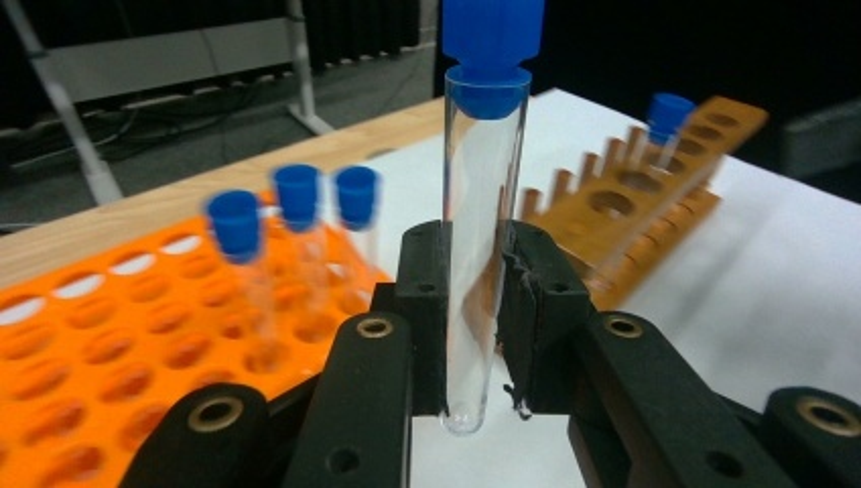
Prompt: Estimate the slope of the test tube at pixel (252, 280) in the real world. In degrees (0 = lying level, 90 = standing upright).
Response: 82°.

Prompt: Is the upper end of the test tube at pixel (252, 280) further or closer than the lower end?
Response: Closer.

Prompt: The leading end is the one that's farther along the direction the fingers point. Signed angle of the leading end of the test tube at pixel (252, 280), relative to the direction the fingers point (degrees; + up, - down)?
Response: -61

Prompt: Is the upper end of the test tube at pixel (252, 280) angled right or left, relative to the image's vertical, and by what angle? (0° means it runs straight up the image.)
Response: Left by 14°.

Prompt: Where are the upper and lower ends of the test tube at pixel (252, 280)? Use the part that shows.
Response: (230, 191) and (274, 370)

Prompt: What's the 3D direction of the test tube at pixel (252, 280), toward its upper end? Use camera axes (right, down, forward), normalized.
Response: x=0.14, y=-0.68, z=-0.72

